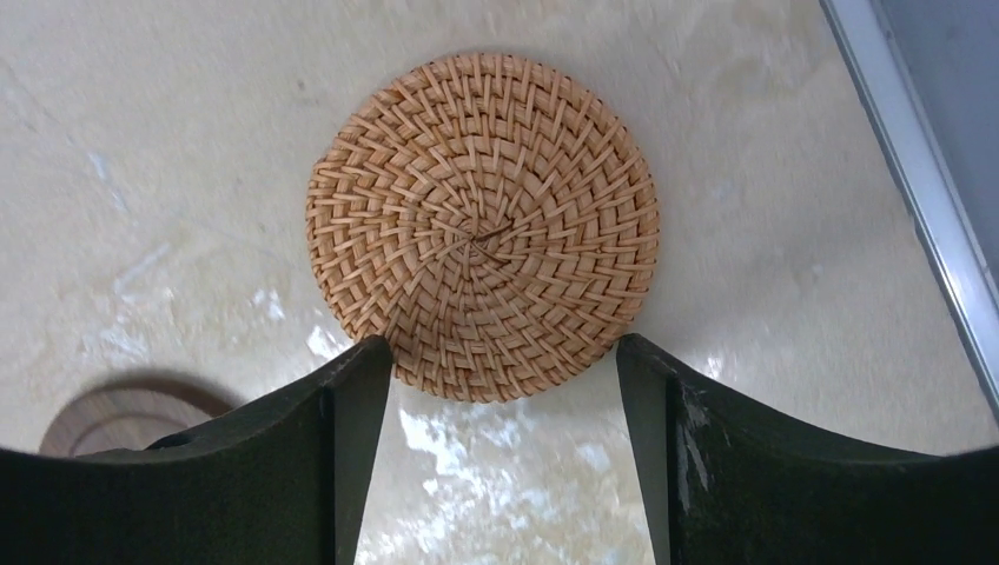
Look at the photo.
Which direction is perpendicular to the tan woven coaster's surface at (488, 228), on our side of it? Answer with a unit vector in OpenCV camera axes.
[-0.10, 0.17, -0.98]

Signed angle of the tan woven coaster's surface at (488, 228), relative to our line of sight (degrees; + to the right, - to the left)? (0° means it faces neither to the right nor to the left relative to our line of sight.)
-7

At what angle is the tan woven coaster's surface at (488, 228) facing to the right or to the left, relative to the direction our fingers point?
6 degrees left

